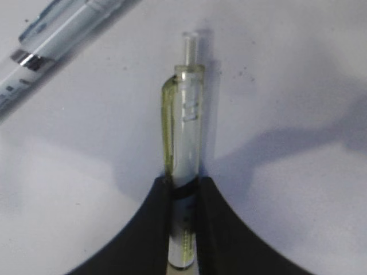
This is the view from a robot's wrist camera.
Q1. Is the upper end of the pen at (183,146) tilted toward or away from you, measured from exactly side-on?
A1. toward

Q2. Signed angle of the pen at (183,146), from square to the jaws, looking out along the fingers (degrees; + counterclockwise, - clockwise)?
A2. -2

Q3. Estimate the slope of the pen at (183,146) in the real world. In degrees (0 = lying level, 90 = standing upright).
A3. 6°

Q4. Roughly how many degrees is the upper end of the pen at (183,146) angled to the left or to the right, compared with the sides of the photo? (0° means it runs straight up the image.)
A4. 2° right

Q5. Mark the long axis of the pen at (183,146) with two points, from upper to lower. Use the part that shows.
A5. (187,32) and (179,269)

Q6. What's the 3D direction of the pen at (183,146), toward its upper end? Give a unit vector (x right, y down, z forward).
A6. x=0.03, y=-0.97, z=-0.23

